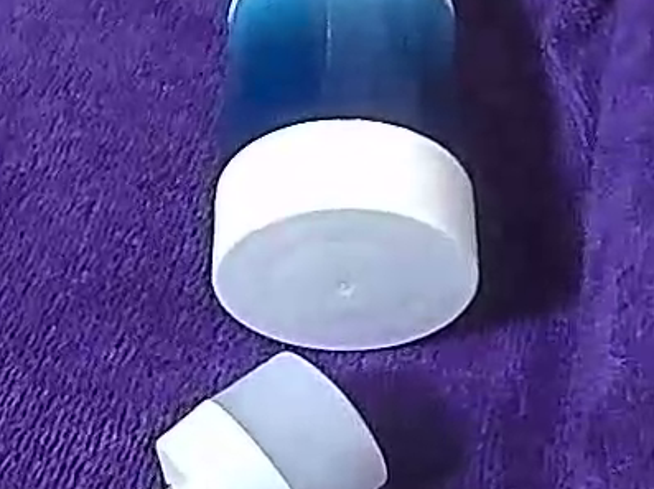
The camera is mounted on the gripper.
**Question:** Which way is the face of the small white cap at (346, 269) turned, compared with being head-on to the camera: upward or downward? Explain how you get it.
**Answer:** Normal (right, down, forward): (-0.02, 0.78, -0.62)
Result: Downward.

